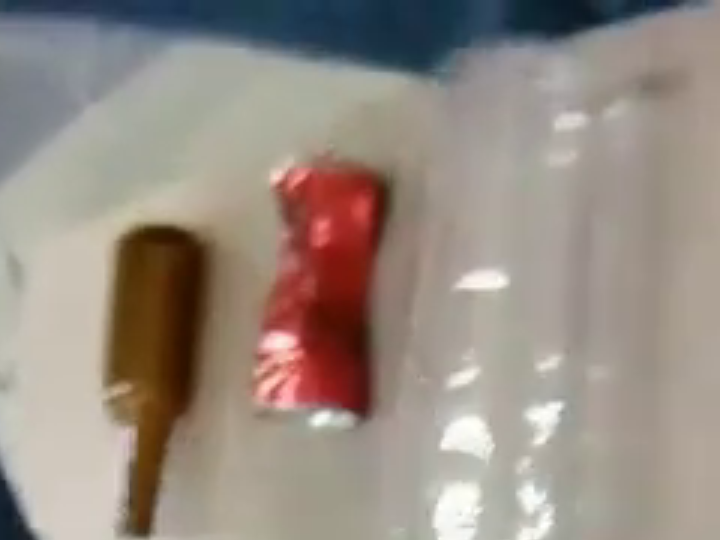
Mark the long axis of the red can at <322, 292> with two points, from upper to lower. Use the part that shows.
<336, 160> and <309, 424>
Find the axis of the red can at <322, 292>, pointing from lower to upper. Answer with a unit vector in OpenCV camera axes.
(0.08, -0.95, 0.31)
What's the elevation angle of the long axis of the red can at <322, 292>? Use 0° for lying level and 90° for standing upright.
2 degrees
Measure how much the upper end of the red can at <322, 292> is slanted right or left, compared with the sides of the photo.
6 degrees right
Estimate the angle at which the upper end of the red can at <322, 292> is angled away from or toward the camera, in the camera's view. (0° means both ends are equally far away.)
17 degrees away
